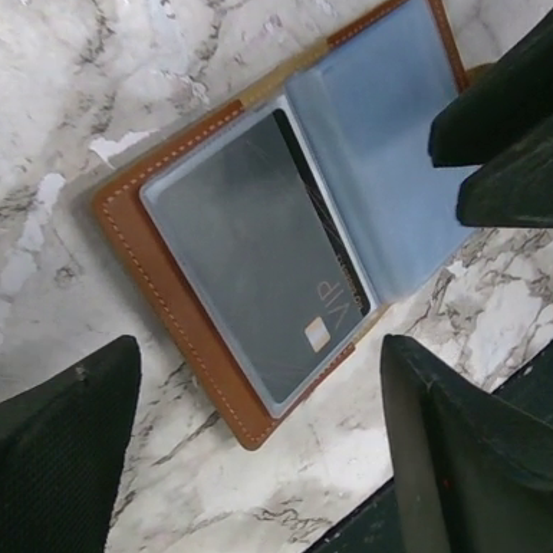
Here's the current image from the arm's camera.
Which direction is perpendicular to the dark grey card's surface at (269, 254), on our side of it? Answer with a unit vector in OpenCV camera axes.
[0.58, 0.15, -0.80]
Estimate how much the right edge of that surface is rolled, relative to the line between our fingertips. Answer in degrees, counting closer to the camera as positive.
-36
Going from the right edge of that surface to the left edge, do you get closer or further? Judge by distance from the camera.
closer
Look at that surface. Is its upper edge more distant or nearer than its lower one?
nearer
